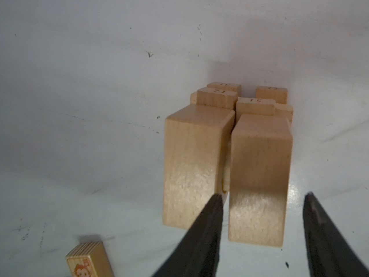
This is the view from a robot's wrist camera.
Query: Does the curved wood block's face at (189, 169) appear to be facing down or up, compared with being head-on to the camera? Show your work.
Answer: Normal (right, down, forward): [-0.45, 0.36, -0.82]
Result: Down.
